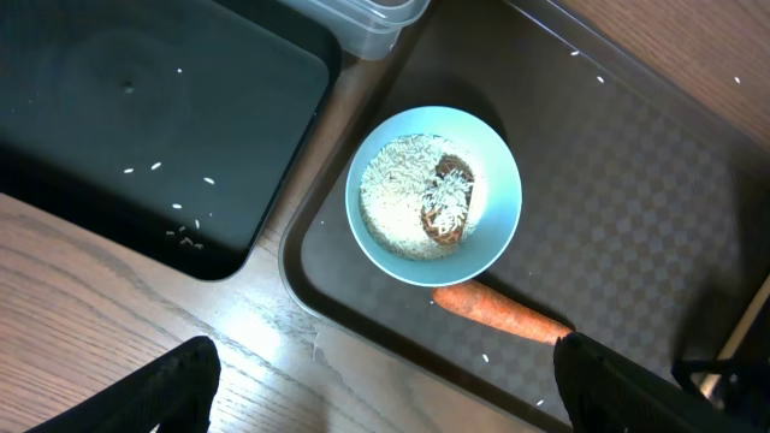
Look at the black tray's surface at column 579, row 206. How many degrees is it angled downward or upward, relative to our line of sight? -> down by 1 degree
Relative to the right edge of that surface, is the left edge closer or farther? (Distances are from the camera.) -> closer
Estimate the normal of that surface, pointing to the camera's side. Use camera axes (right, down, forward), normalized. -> (0.11, 0.04, -0.99)
